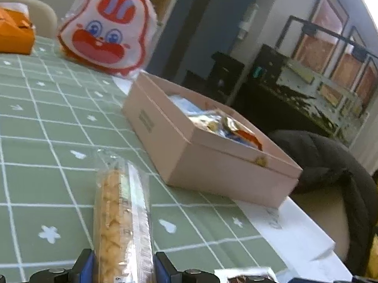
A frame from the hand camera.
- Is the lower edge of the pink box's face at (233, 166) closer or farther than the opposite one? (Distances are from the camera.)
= farther
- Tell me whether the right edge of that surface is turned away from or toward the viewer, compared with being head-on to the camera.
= away
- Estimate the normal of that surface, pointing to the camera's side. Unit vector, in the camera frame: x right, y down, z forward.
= (0.43, 0.43, -0.79)
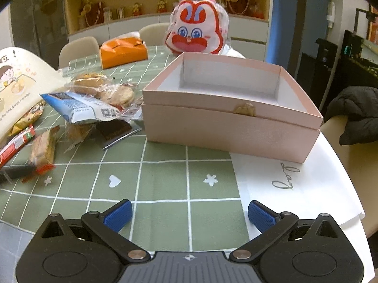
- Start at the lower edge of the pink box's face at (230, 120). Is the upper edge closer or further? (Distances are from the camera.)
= closer
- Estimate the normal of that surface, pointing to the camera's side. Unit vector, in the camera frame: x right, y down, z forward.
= (-0.16, 0.58, -0.80)
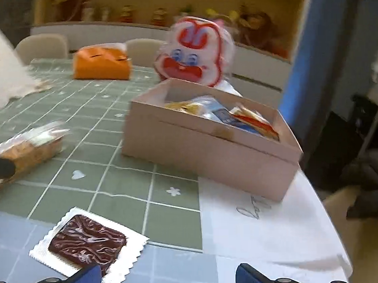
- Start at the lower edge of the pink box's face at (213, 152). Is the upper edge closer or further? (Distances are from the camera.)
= closer
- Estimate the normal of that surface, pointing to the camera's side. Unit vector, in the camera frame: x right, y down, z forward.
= (-0.16, 0.30, -0.94)
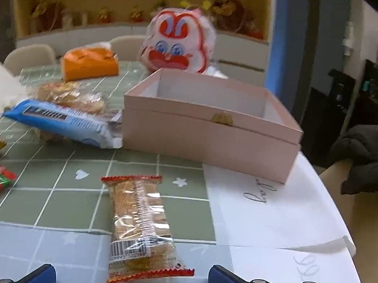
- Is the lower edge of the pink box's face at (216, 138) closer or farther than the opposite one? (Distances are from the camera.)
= farther
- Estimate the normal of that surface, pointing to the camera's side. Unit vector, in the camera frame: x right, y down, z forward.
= (-0.10, 0.37, -0.92)
